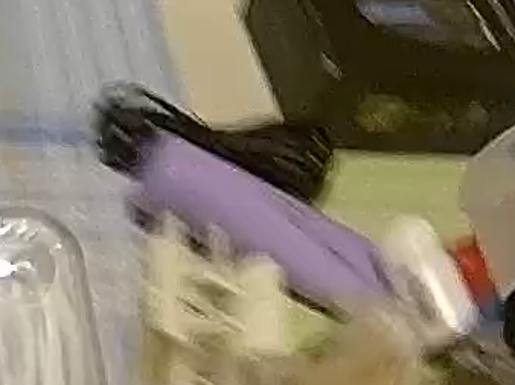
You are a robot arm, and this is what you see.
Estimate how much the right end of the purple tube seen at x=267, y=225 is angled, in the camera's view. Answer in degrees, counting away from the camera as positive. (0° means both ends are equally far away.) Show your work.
Ends: right x=389, y=296; left x=144, y=155
Axis, left to right (right, down, forward): (0.84, 0.48, 0.27)
Result: 17

